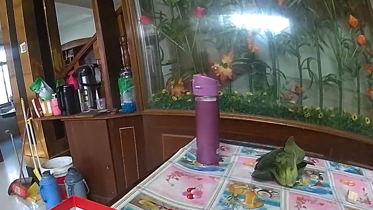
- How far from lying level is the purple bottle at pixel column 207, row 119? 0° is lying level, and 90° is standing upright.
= 86°
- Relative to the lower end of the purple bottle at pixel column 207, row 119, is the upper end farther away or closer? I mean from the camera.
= closer
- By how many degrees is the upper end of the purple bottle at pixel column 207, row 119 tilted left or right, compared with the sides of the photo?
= left by 2°
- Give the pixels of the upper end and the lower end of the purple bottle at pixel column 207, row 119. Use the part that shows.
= column 204, row 74 and column 207, row 165
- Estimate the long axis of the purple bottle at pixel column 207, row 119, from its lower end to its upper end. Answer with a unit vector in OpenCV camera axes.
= (-0.05, -0.99, -0.14)
